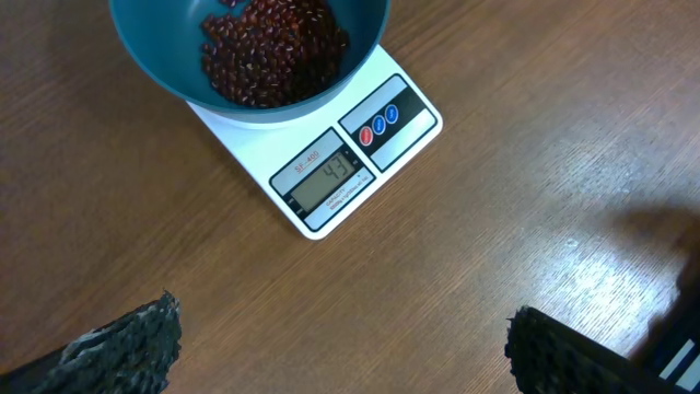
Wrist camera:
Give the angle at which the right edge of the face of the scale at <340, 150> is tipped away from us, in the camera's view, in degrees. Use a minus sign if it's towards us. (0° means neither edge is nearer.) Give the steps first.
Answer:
Normal (right, down, forward): (0.14, -0.06, -0.99)
Result: 7
